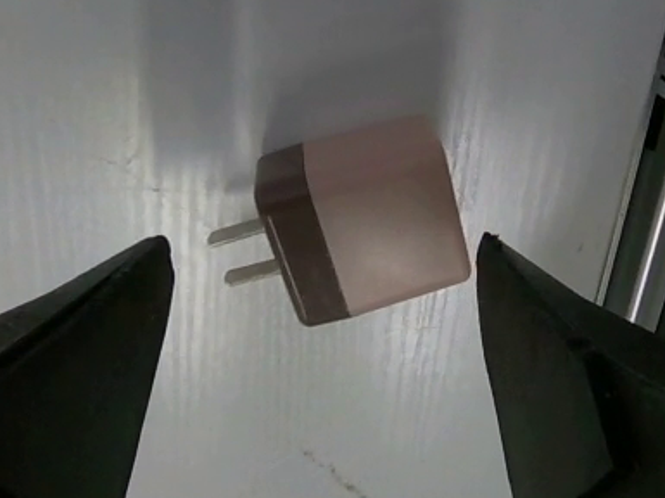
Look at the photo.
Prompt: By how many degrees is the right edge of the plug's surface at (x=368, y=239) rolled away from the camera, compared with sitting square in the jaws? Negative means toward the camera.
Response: 4

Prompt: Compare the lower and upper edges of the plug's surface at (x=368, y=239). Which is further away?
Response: lower

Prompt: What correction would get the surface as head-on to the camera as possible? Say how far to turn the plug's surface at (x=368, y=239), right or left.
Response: turn it left by 5 degrees

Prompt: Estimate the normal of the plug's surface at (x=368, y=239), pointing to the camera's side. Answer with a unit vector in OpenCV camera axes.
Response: [0.04, 0.46, -0.89]

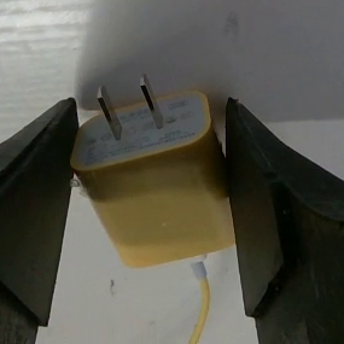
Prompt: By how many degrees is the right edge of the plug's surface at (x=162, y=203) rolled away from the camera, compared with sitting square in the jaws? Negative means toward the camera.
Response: -1

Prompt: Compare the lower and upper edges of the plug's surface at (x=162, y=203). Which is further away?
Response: lower

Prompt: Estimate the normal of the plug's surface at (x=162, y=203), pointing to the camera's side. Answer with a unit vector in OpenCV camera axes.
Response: [-0.02, 0.65, -0.76]

